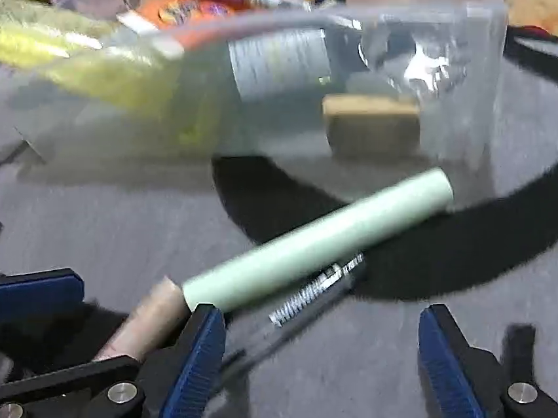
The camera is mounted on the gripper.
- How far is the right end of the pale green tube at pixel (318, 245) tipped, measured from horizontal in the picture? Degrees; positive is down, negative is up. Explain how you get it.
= Ends: right (448, 180); left (188, 306)
Result: -26
